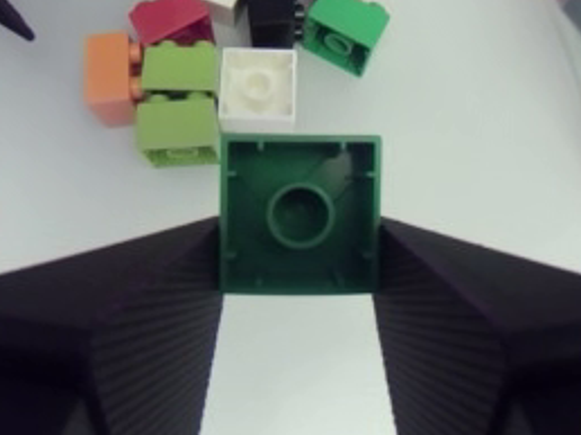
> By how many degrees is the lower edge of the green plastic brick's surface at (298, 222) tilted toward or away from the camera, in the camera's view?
0°.
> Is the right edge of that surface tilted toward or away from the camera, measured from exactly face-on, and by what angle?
Away from the camera by 2°.
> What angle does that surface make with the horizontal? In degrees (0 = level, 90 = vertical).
8°.
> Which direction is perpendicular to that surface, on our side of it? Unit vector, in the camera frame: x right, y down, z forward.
[0.01, -0.01, -1.00]
